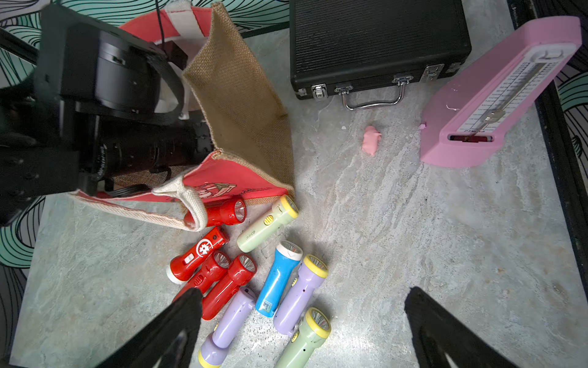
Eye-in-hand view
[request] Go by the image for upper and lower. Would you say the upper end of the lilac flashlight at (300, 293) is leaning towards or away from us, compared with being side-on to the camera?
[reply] towards
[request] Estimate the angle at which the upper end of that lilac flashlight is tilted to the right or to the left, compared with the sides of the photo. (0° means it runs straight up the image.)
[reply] right by 29°
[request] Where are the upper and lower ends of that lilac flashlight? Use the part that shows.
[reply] (319, 259) and (279, 332)
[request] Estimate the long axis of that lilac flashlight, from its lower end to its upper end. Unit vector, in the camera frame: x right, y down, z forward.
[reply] x=0.49, y=-0.87, z=-0.09
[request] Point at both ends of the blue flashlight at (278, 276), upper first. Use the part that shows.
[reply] (291, 242) and (263, 314)
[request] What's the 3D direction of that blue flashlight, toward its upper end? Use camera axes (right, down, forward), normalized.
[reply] x=0.38, y=-0.92, z=-0.08
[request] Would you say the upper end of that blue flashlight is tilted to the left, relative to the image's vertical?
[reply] no
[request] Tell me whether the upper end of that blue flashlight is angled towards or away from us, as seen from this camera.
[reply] towards
